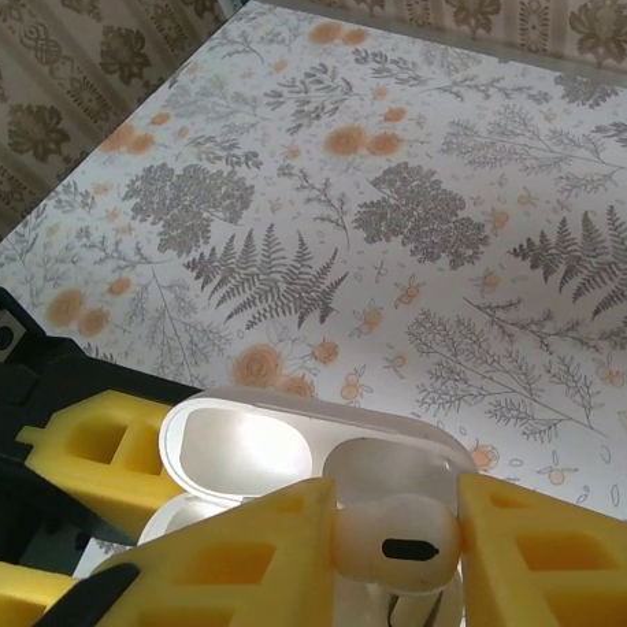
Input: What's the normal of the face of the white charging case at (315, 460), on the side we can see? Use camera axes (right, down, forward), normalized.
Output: (-0.27, 0.21, -0.94)
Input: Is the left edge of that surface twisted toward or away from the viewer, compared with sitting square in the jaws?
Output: Away from the viewer.
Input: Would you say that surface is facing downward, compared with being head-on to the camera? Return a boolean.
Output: True
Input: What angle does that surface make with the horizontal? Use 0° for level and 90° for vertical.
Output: 40 deg.
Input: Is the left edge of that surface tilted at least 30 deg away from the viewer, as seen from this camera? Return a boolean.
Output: False
